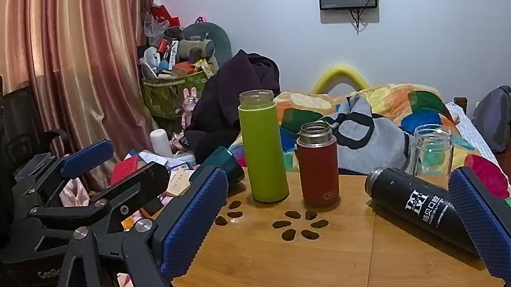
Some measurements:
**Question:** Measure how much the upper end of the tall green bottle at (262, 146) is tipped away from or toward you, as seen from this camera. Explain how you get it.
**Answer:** Ends: upper (255, 90); lower (272, 202)
Axis, lower to upper (right, down, forward): (-0.13, -0.93, -0.35)
Result: 22° toward me

